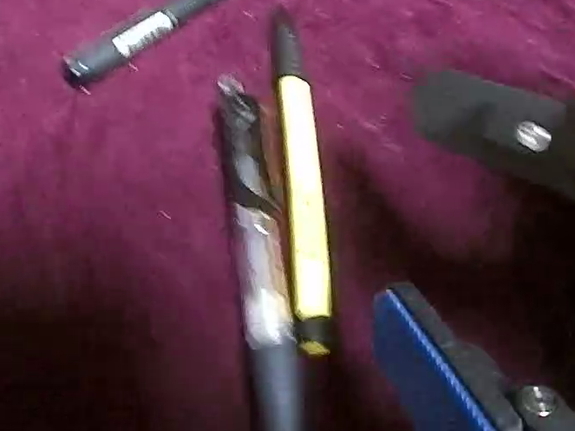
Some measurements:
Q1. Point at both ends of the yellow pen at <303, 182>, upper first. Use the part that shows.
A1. <281, 9> and <315, 355>

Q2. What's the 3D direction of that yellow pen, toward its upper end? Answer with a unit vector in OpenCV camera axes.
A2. (-0.06, -0.87, 0.49)

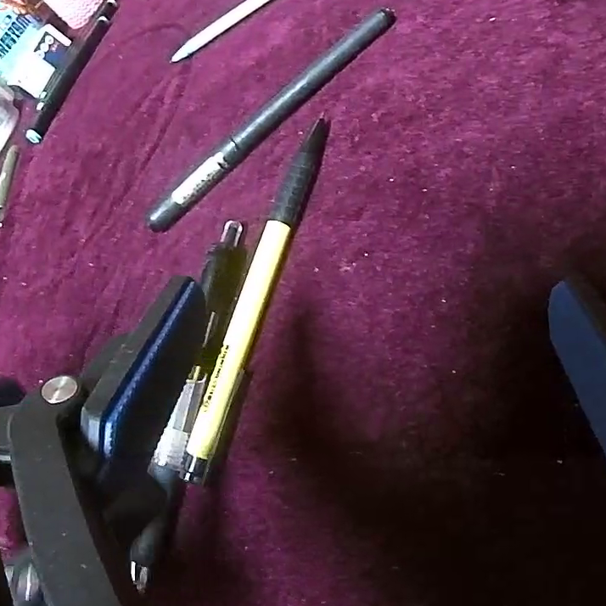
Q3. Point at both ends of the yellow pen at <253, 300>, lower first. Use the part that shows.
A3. <189, 481> and <323, 117>

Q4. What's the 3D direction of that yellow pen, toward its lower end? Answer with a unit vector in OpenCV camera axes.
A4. (-0.32, 0.93, -0.20)

